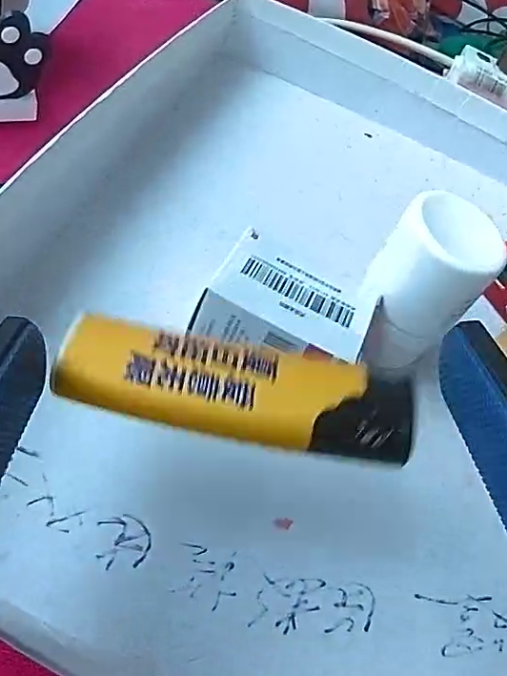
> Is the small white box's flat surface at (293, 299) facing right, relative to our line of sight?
Yes
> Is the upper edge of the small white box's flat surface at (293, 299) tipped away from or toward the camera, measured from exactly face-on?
Away
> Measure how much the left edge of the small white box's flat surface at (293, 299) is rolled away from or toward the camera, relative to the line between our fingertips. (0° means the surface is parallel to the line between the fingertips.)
14 degrees toward
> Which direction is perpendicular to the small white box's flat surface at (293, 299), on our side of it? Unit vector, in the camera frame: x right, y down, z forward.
[0.27, -0.52, -0.81]
